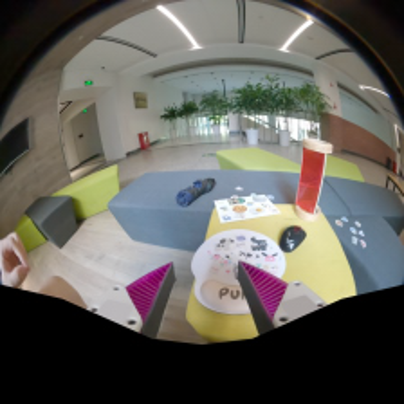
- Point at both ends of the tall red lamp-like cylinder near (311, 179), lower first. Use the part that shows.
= (303, 218) and (315, 139)
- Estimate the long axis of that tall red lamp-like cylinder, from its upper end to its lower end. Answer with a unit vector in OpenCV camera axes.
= [0.15, 0.84, 0.53]
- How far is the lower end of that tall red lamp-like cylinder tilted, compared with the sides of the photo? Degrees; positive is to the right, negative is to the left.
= -9
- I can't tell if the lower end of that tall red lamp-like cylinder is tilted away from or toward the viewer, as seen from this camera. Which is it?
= Away from the viewer
